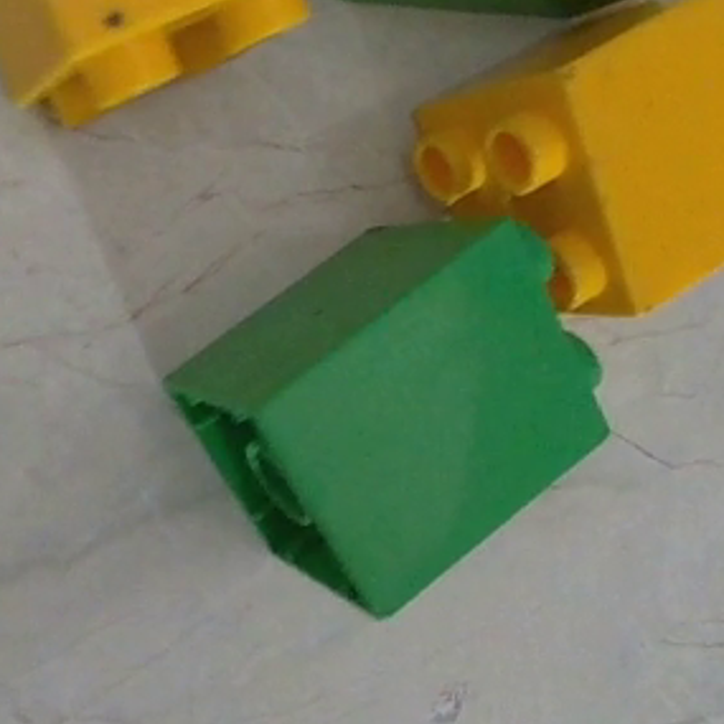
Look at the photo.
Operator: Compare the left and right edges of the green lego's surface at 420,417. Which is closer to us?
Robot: the left edge
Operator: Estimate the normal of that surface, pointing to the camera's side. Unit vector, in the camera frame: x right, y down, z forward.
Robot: (0.48, 0.07, -0.88)
